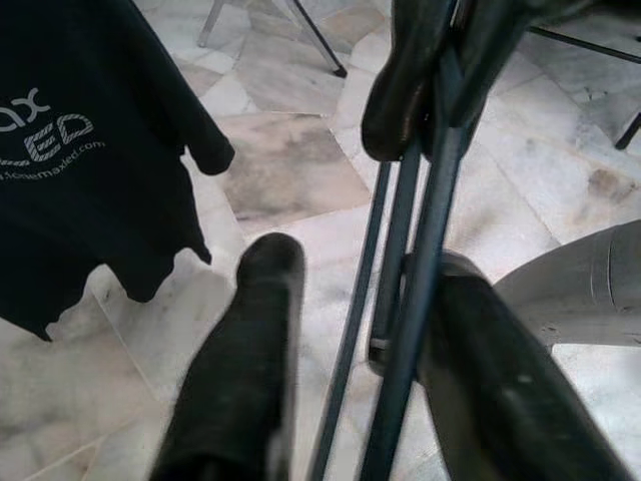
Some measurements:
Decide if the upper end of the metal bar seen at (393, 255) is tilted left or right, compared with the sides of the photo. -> right
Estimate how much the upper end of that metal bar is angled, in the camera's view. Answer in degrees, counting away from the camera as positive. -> 20
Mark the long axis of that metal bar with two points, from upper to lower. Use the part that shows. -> (413, 139) and (373, 372)
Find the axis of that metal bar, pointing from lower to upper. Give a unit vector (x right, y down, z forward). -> [0.22, -0.92, 0.31]
